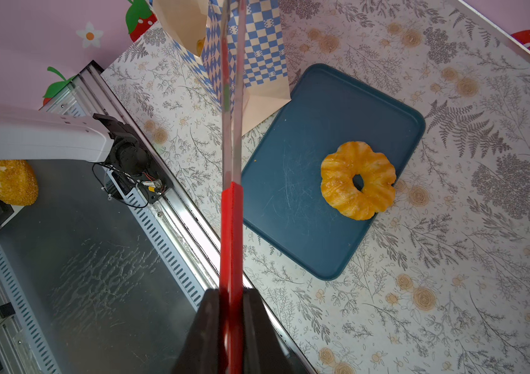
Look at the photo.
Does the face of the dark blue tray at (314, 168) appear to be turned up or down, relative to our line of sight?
Up.

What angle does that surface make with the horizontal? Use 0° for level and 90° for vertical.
0°.

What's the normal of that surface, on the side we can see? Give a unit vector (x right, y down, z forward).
[0.02, -0.14, -0.99]

